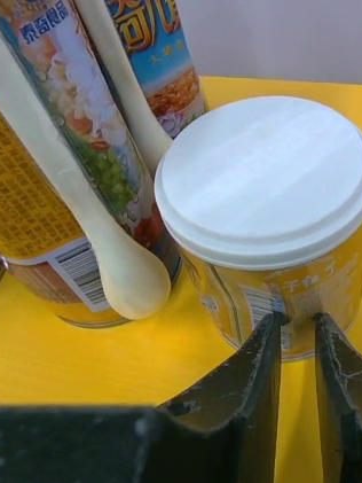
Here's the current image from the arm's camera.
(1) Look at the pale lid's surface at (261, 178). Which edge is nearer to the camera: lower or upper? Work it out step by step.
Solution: Normal (right, down, forward): [-0.24, -0.60, -0.77]
Result: Lower.
